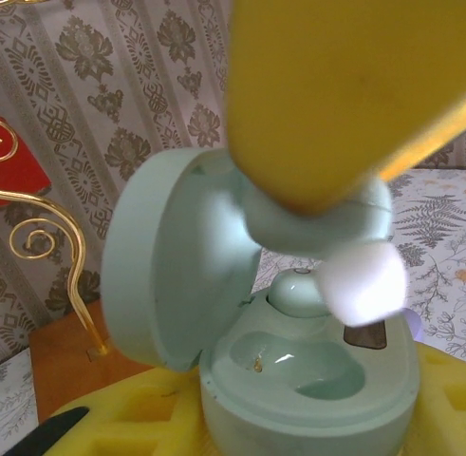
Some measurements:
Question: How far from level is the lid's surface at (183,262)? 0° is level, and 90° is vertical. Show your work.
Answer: Normal (right, down, forward): x=0.93, y=0.11, z=-0.34
Up: x=-0.24, y=-0.88, z=-0.41
Result: 79 degrees

